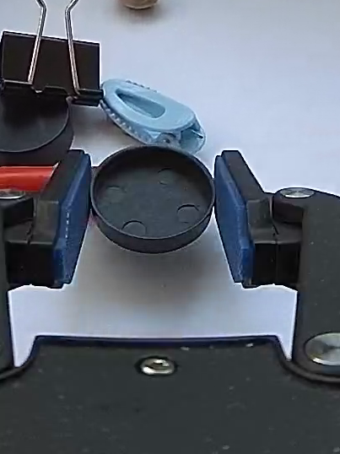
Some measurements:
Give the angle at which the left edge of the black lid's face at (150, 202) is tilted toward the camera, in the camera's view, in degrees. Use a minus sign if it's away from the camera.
1
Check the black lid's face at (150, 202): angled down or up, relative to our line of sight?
up
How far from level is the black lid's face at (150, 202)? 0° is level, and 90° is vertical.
6°
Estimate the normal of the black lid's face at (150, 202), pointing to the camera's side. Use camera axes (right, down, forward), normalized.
[0.03, -0.47, -0.88]
